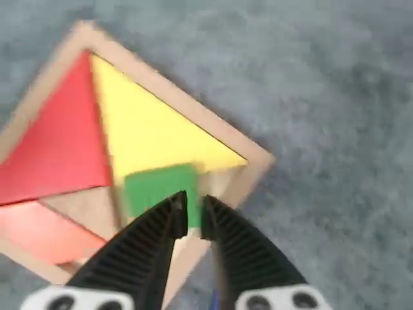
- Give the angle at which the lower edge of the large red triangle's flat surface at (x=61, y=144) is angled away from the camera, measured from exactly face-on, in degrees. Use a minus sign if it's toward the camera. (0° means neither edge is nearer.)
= 3
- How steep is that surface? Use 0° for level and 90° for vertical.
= 1°
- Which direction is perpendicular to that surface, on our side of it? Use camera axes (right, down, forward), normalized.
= x=0.04, y=0.08, z=-1.00
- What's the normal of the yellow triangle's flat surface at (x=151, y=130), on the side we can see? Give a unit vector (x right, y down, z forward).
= x=0.07, y=0.09, z=-0.99
